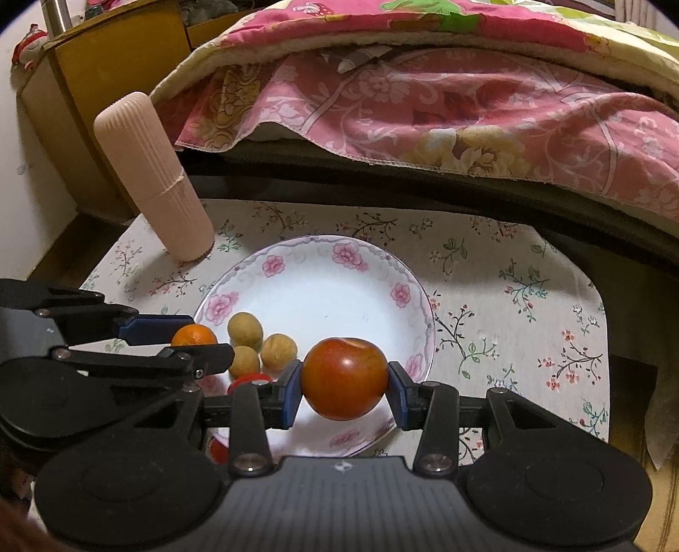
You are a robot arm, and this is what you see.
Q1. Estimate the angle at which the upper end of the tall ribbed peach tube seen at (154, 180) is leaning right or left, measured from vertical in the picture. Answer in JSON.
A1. {"direction": "left", "degrees": 30}

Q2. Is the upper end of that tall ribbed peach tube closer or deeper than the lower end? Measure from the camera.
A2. closer

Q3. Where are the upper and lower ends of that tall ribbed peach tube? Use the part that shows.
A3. (113, 103) and (202, 257)

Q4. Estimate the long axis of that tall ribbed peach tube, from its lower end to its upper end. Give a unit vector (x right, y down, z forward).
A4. x=-0.14, y=-0.61, z=-0.78

